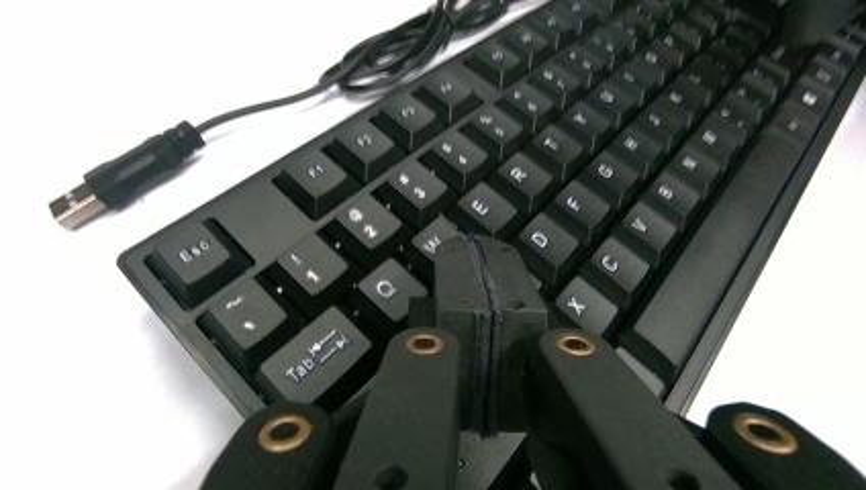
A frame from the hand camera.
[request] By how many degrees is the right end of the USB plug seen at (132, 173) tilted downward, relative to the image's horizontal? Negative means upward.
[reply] -32
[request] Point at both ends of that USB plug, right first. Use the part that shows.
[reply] (198, 132) and (56, 220)
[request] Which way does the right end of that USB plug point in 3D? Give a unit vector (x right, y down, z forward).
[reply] x=0.68, y=-0.63, z=0.37
